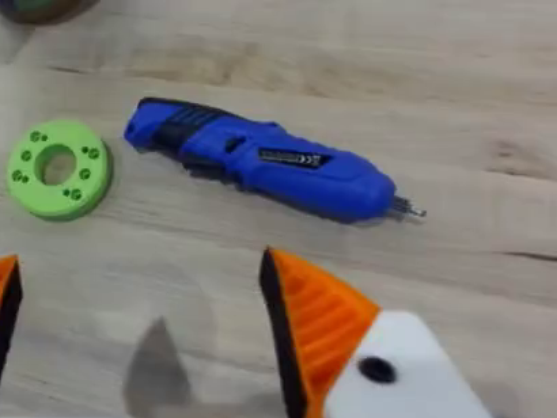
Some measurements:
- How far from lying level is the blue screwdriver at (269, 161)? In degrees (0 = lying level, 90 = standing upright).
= 2 deg
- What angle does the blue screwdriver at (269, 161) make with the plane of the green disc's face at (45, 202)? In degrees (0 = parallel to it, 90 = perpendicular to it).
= 2 deg
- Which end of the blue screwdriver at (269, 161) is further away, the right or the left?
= left
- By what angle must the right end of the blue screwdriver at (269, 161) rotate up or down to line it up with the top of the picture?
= turn it 20 deg up
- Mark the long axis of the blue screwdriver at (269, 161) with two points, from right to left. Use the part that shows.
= (424, 216) and (131, 112)
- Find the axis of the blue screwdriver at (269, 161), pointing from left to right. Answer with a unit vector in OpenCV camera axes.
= [0.92, 0.38, -0.08]
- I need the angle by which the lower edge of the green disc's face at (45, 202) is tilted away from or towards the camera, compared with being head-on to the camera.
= 20 deg towards
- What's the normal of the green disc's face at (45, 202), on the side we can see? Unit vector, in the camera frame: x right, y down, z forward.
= [0.07, -0.31, -0.95]
